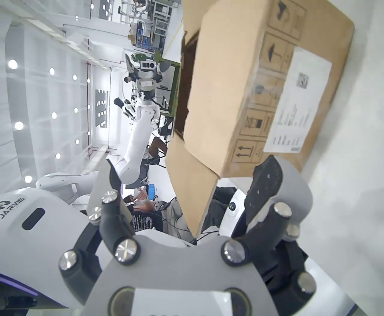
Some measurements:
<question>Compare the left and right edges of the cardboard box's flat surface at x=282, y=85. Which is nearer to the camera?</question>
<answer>The left edge.</answer>
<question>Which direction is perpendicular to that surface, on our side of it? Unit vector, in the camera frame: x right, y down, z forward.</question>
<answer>x=0.32, y=0.42, z=-0.85</answer>
